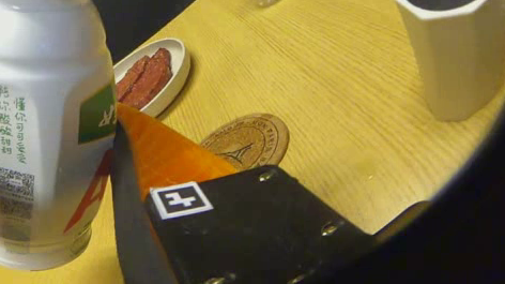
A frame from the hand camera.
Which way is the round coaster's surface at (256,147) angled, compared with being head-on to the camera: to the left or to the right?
Left.

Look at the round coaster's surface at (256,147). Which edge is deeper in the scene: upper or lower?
Upper.

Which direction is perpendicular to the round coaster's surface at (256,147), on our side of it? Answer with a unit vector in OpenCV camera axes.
[-0.50, -0.53, -0.68]

